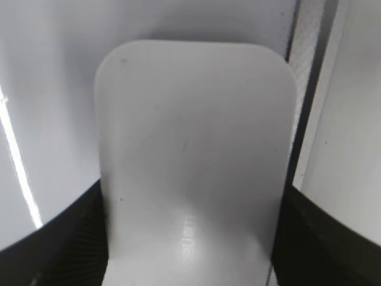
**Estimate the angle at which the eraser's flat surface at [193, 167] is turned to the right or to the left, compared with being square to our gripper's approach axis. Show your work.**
Normal (right, down, forward): x=0.00, y=0.29, z=-0.96
Fingers: x=-0.02, y=-0.45, z=0.89
Result: To the left by 2°.

